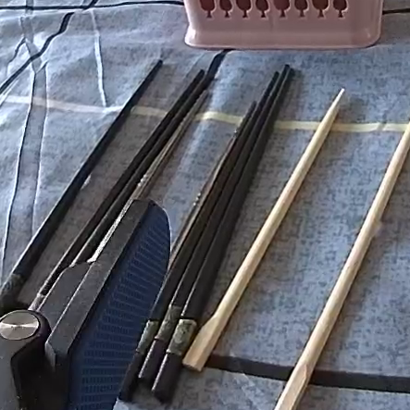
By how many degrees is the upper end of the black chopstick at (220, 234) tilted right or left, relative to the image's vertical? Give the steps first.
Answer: Ends: upper (288, 67); lower (156, 399)
Result: right by 22°
